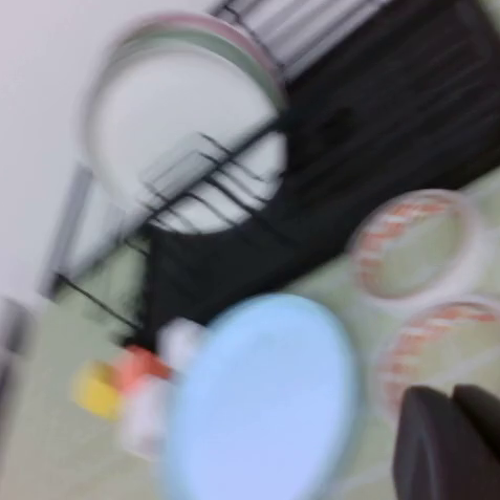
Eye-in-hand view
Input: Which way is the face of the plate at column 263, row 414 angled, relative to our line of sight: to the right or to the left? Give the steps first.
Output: Normal (right, down, forward): [-0.66, -0.52, -0.54]
Result: to the left
